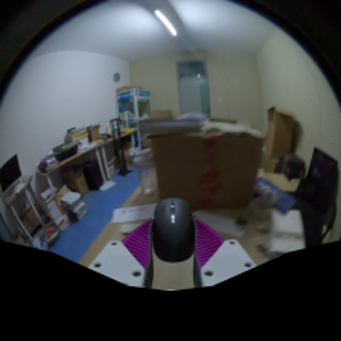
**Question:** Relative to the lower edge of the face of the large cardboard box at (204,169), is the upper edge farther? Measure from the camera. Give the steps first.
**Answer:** Normal (right, down, forward): x=-0.13, y=0.42, z=-0.90
Result: No.

